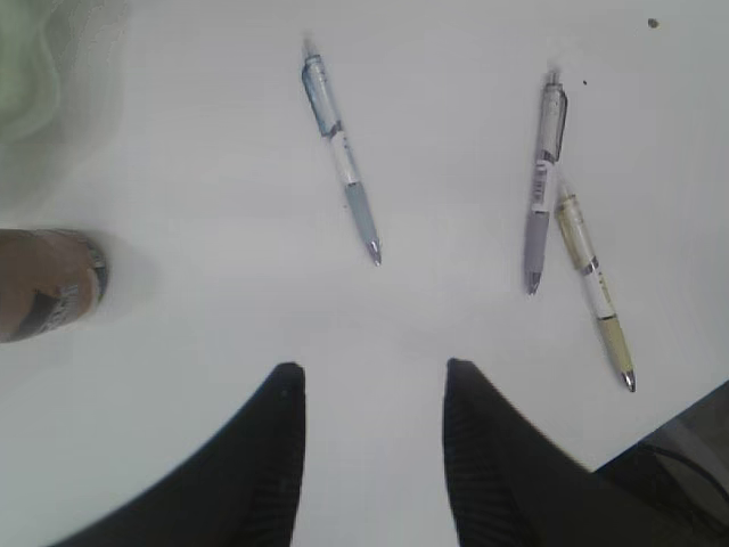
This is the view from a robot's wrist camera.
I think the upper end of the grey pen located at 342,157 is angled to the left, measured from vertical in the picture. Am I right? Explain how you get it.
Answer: Ends: upper 300,41; lower 380,264
Result: yes
